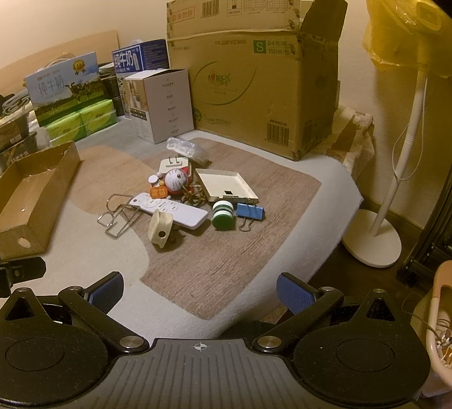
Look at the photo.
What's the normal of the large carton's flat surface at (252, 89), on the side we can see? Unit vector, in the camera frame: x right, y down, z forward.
x=-0.66, y=0.49, z=-0.57
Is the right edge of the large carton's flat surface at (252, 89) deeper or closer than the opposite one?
closer
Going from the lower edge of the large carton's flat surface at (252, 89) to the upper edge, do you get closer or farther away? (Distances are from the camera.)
closer
